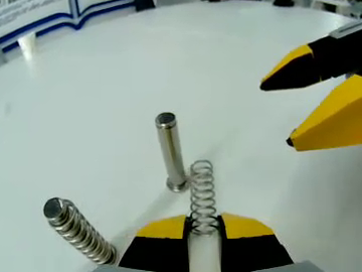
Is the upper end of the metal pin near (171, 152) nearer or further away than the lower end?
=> nearer
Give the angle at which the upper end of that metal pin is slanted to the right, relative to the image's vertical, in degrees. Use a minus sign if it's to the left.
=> -12
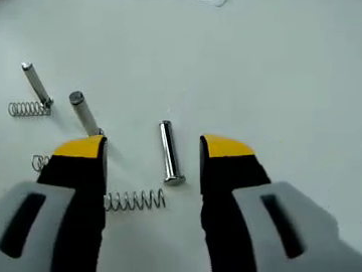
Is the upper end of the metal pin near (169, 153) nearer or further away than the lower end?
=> further away
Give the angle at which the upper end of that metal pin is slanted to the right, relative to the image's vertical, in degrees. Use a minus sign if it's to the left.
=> -9
